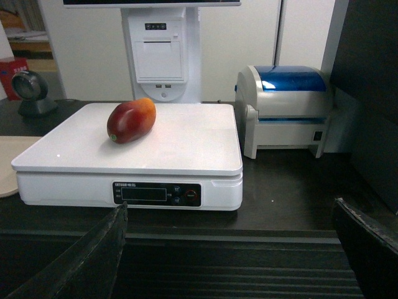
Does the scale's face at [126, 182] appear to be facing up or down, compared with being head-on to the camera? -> down
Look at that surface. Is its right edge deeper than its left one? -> no
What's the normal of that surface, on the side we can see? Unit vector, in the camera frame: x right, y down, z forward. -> (-0.08, 0.28, -0.96)
